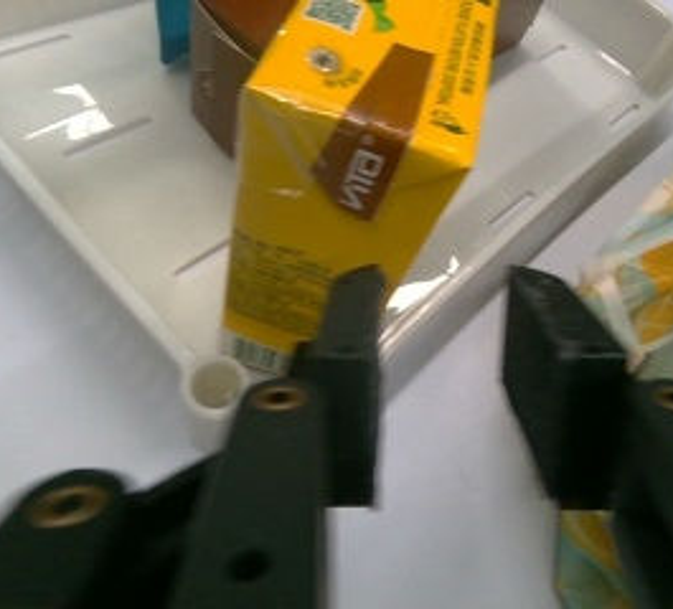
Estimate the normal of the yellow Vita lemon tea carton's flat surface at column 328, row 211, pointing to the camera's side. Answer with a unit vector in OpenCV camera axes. [-0.17, 0.80, -0.57]
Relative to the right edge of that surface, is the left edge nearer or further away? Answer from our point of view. further away
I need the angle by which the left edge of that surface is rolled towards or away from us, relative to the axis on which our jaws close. 6° away from us
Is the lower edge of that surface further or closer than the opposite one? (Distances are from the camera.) further
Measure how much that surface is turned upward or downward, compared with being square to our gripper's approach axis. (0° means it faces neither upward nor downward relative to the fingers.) 35° downward
